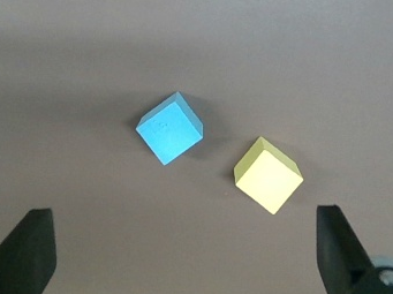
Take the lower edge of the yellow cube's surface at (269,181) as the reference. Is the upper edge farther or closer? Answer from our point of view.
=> Closer
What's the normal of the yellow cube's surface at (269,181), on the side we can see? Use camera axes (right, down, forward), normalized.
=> [-0.05, 0.32, -0.95]
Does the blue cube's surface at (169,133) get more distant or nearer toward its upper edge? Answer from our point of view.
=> Nearer
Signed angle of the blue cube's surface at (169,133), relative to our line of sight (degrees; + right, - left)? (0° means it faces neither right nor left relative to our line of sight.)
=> -7
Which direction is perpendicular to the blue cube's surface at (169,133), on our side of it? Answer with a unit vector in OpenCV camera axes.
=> [-0.05, 0.32, -0.95]
